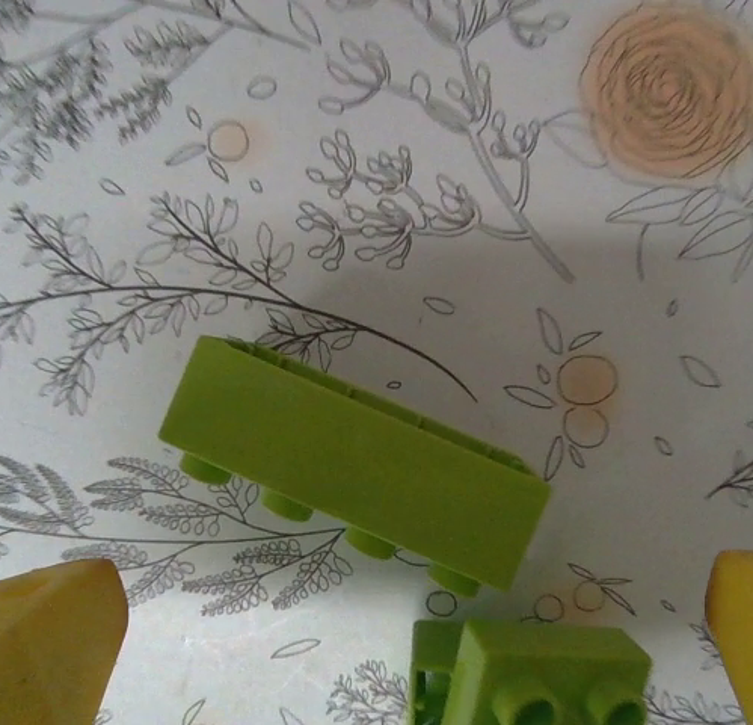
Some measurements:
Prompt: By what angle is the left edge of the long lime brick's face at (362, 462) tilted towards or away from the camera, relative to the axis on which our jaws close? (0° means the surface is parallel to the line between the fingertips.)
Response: 1 deg away from the camera

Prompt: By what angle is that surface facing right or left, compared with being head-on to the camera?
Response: 5 deg left

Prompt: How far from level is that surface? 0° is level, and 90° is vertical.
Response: 3 deg

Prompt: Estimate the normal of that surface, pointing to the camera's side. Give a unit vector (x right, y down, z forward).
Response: [-0.07, 0.03, -1.00]

